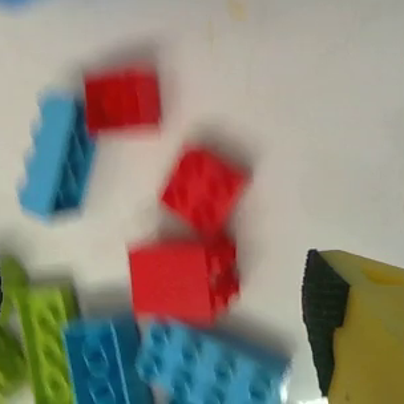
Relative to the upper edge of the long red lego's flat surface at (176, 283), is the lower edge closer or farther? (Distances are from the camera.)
farther
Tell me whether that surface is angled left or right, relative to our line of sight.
left
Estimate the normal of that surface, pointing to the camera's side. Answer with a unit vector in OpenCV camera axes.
[-0.33, 0.15, -0.93]
